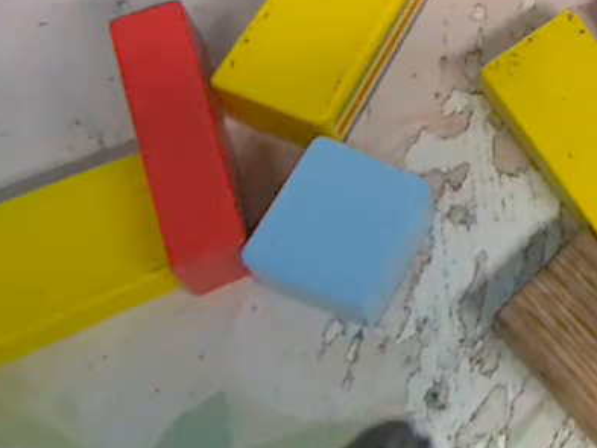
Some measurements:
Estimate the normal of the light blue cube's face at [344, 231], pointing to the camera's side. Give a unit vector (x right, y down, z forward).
x=-0.14, y=-0.12, z=-0.98
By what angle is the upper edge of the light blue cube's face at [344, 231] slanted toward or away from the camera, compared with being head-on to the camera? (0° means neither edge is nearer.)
away by 6°
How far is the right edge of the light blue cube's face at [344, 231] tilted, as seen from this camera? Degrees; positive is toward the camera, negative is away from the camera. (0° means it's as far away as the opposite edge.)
6
